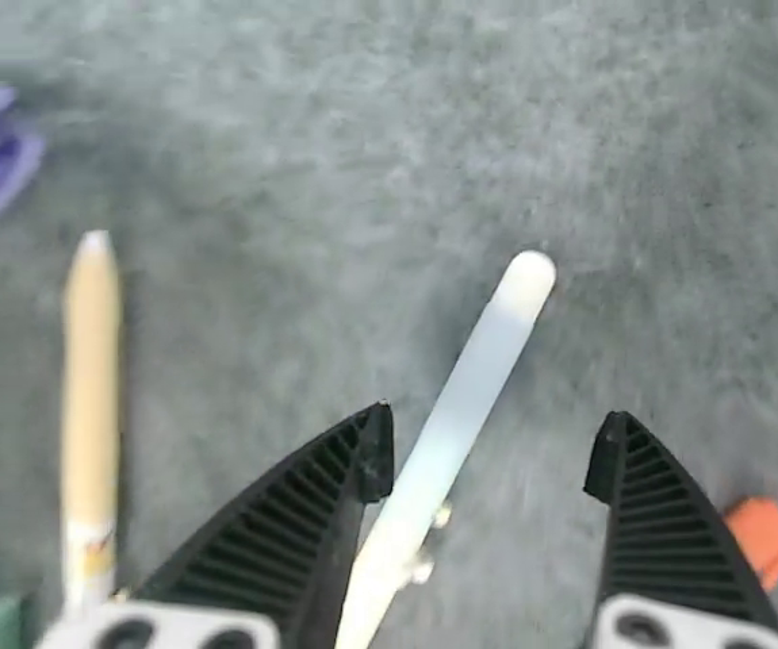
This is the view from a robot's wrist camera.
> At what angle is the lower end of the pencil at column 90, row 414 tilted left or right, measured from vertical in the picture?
1 deg left
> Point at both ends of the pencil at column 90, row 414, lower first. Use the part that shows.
column 87, row 609 and column 94, row 230
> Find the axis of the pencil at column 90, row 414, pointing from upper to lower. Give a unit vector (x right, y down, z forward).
(-0.02, 1.00, -0.01)
